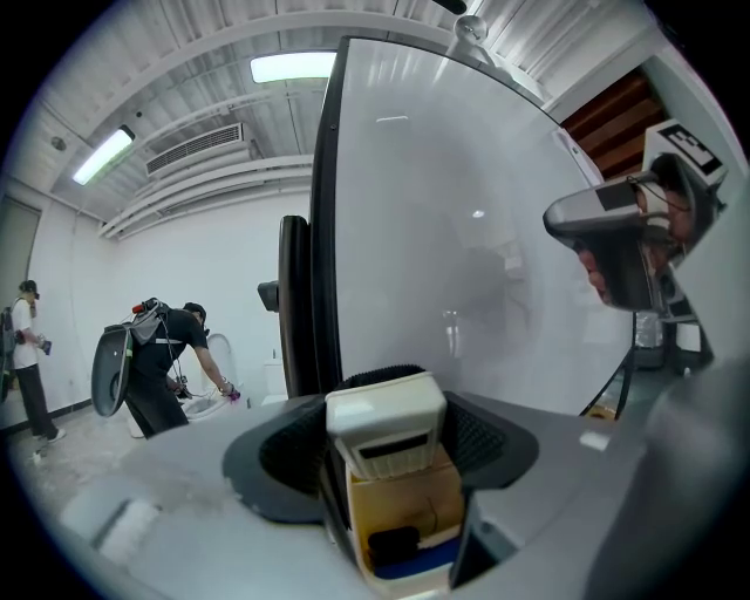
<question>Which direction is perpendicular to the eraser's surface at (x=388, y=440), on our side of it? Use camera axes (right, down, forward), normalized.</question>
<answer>[0.11, 0.21, -0.97]</answer>
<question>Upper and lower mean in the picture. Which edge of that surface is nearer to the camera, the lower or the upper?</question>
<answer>The upper edge.</answer>
